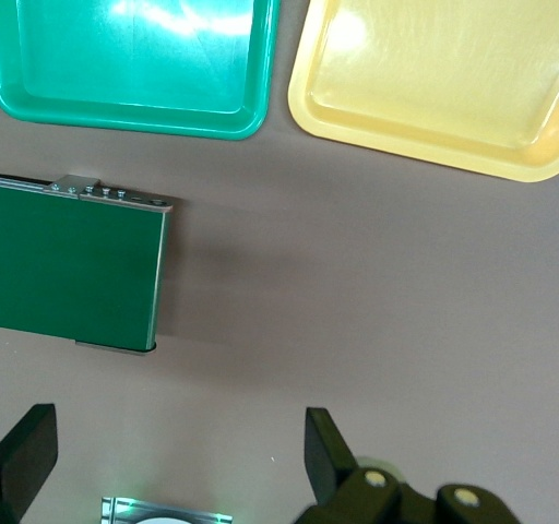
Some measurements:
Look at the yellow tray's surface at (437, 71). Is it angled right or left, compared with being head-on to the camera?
right

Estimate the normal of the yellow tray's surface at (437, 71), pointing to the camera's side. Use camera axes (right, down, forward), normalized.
x=0.07, y=0.41, z=-0.91

